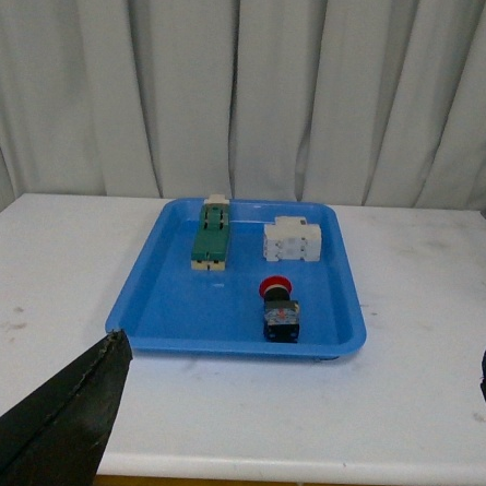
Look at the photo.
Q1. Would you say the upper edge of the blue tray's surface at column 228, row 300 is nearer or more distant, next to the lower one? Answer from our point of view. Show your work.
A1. Normal (right, down, forward): (0.01, -0.86, -0.51)
Result: more distant

